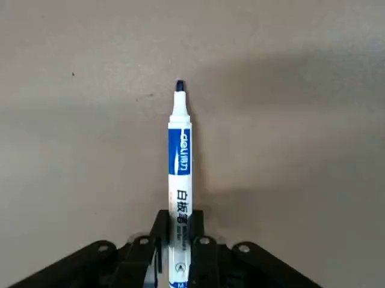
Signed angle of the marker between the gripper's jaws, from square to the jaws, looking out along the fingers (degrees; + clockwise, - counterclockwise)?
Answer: 0
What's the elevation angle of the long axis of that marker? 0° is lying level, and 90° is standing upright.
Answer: 12°
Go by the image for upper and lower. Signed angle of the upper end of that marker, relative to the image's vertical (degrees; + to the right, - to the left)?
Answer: 0
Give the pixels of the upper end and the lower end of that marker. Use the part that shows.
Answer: (179, 80) and (180, 287)
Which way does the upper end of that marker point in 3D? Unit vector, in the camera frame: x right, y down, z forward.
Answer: (0.00, -1.00, -0.03)
